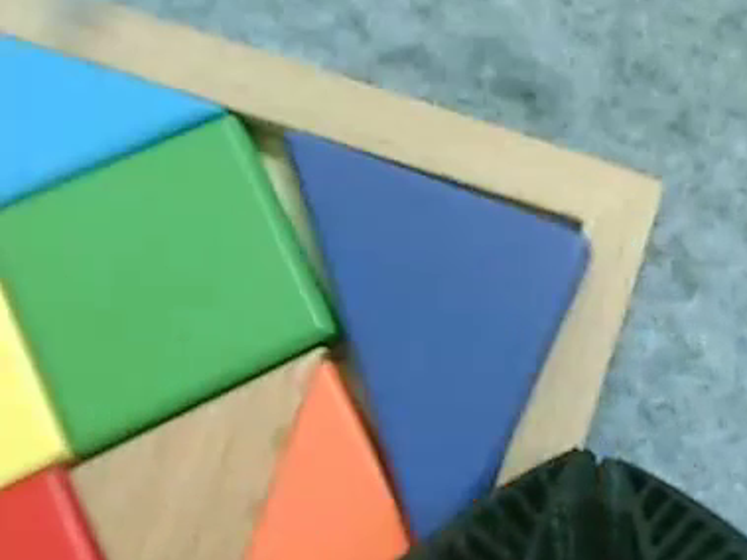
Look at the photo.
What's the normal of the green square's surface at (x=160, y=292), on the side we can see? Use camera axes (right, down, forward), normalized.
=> x=-0.18, y=-0.24, z=-0.95
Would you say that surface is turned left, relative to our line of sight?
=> yep
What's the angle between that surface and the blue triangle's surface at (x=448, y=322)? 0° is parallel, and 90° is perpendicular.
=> 1°
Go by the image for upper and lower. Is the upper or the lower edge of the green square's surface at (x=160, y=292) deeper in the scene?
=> upper
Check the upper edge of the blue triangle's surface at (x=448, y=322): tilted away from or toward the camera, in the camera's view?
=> away
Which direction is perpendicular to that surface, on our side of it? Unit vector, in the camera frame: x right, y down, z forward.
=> x=-0.20, y=-0.26, z=-0.95
